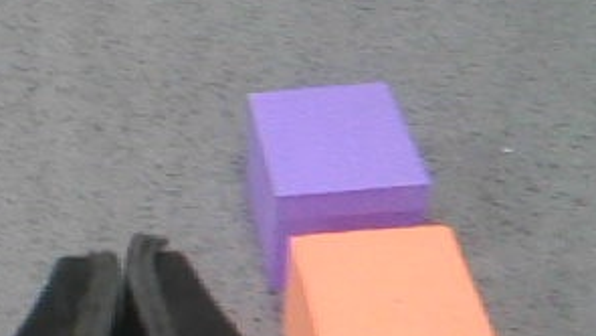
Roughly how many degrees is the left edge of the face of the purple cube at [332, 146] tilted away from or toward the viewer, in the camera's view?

Toward the viewer by 6°.

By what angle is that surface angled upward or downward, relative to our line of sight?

Upward by 45°.

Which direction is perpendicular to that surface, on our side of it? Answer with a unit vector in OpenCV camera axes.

(0.06, -0.69, -0.72)

